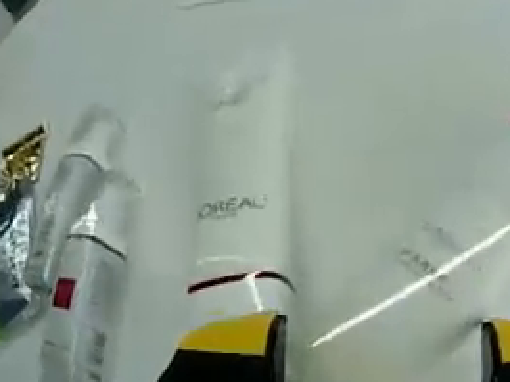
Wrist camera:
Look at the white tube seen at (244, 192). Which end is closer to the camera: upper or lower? lower
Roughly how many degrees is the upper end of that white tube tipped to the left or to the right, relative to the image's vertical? right by 5 degrees
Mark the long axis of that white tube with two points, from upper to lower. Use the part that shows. (261, 52) and (238, 333)
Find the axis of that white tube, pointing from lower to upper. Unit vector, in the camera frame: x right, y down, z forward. (0.05, -0.72, 0.69)
